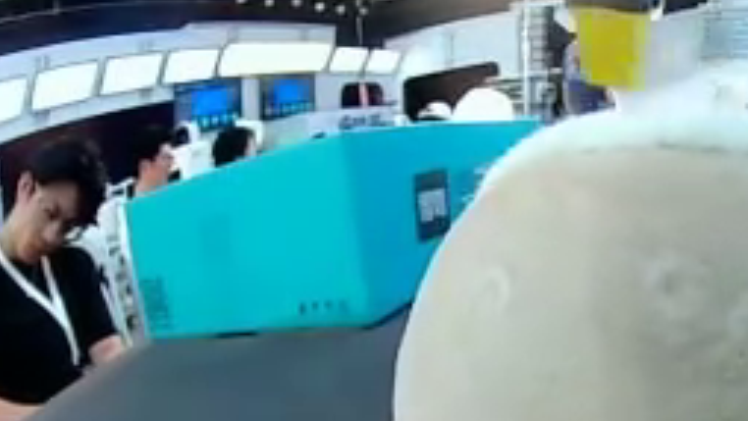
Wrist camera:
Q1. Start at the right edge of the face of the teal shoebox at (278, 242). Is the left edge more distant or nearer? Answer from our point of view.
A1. more distant

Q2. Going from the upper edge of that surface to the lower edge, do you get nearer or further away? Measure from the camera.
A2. further away

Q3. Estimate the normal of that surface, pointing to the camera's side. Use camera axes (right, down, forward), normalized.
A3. [-0.56, 0.18, -0.81]

